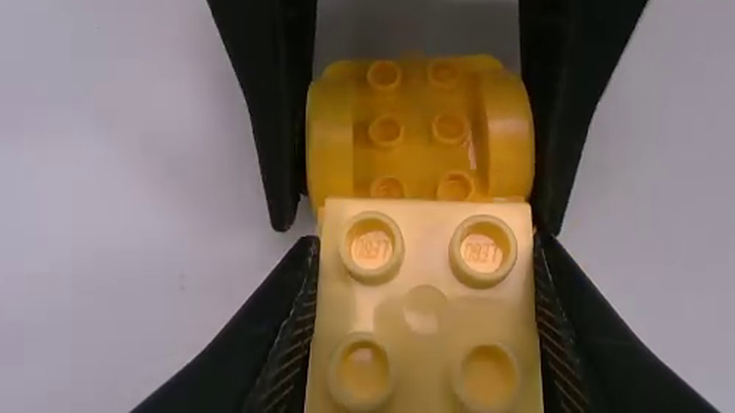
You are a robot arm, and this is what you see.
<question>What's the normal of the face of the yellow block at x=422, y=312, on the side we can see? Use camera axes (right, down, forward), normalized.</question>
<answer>x=-0.09, y=-0.22, z=-0.97</answer>
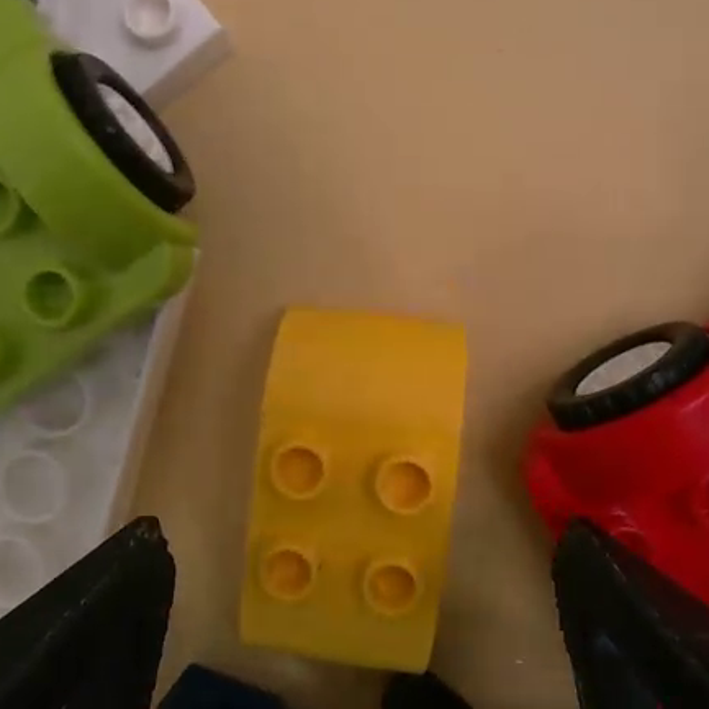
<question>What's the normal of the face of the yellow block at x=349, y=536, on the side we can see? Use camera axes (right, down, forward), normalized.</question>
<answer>x=-0.10, y=0.08, z=-0.99</answer>
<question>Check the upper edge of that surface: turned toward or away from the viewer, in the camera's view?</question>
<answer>Toward the viewer</answer>
